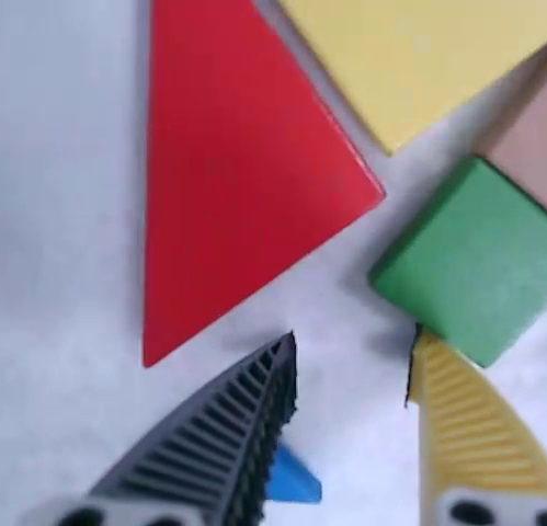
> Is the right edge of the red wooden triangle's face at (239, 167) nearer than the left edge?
Yes.
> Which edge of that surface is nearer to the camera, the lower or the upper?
Upper.
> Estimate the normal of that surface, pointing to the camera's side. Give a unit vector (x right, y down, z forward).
x=-0.12, y=0.32, z=-0.94
